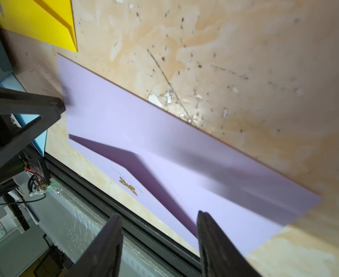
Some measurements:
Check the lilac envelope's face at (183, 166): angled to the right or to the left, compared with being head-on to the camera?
left
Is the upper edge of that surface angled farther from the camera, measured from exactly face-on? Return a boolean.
false
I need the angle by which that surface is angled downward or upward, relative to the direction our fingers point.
down by 1 degree
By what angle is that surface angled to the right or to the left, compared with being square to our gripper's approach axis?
left by 31 degrees
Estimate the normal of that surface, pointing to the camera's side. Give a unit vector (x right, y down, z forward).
(-0.48, 0.41, -0.78)
